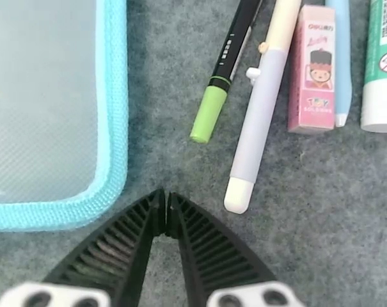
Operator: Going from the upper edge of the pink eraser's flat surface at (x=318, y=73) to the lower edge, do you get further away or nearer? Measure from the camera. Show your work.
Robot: Normal (right, down, forward): x=0.01, y=-0.12, z=-0.99
Result: nearer
